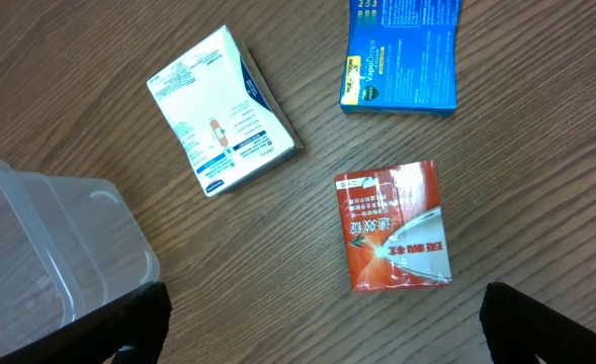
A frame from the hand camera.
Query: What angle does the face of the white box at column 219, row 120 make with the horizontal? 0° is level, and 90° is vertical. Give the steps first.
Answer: Normal (right, down, forward): (-0.15, -0.08, -0.98)
Up: (-0.26, 0.00, -0.96)
Result: 8°.
